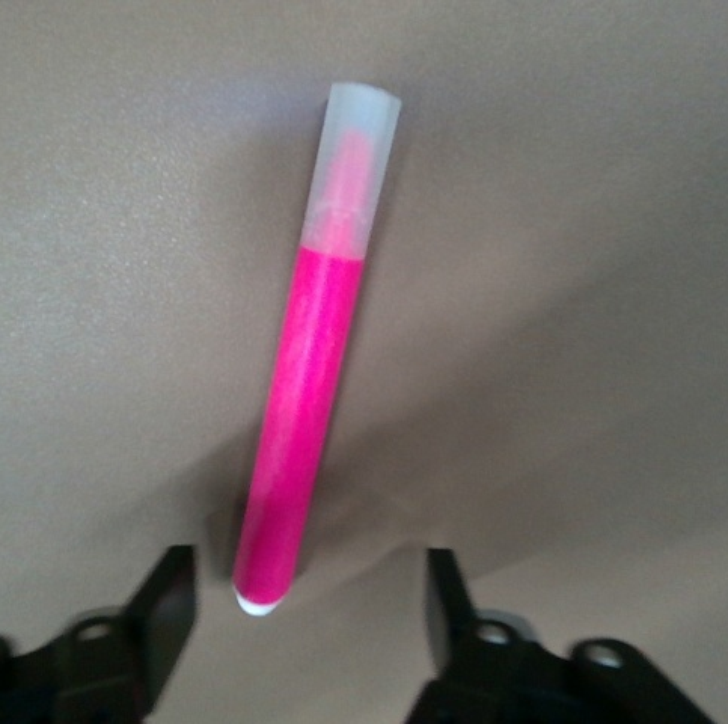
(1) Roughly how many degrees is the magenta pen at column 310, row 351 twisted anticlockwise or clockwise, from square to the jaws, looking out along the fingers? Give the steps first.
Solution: Ends: lower column 254, row 614; upper column 368, row 86
Axis, upper to lower (right, down, forward): (-0.23, 0.95, 0.21)
Fingers: (-0.03, -0.11, 0.99)
Result: 14 degrees clockwise
